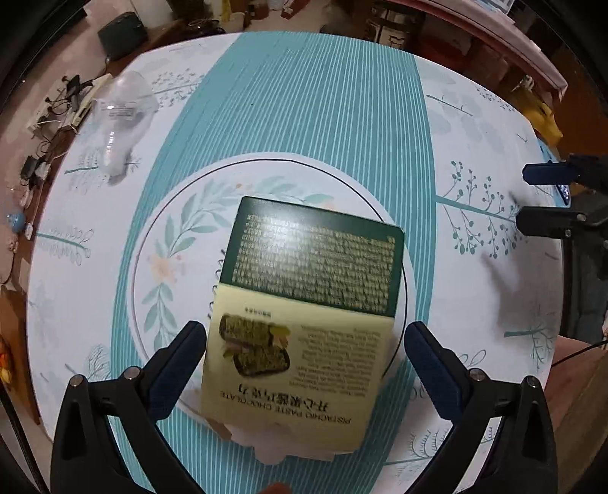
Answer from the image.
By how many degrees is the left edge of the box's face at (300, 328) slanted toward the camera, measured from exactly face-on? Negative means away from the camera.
1
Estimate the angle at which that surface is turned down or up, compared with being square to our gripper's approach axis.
Up by 25°.
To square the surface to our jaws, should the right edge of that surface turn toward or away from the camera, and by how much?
Turn it toward the camera by 1°.
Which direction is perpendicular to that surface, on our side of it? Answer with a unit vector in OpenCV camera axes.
[0.04, -0.20, -0.98]
